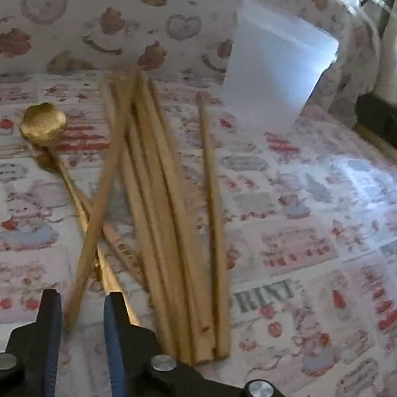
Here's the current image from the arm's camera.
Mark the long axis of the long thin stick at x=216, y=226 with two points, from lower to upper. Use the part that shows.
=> x=218, y=359 and x=199, y=95
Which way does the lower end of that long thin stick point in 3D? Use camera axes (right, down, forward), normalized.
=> x=0.03, y=0.69, z=-0.72
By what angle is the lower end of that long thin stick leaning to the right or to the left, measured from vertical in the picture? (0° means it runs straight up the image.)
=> Right by 4°
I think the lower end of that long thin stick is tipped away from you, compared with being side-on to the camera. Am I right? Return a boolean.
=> False
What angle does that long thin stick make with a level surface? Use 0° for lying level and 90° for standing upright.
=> 1°
